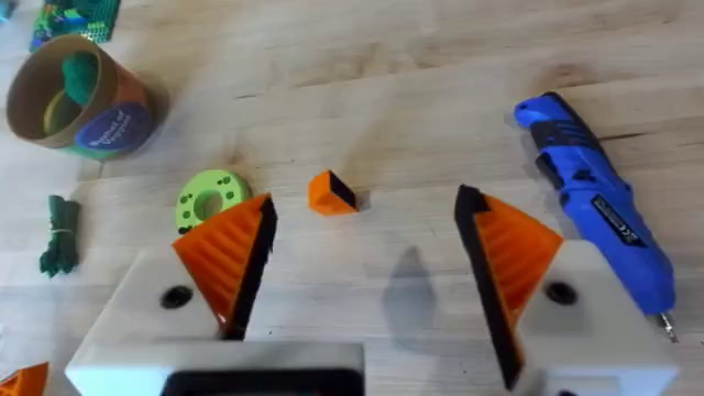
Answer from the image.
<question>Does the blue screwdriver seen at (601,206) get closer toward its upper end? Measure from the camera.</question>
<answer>No</answer>
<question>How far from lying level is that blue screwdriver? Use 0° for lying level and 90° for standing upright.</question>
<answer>2°</answer>
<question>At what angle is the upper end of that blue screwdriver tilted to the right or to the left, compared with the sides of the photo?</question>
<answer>31° left</answer>
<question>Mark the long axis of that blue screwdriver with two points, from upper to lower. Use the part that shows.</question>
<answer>(534,94) and (682,340)</answer>
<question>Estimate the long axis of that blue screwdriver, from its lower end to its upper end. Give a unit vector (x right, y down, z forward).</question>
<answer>[-0.28, -0.88, 0.39]</answer>
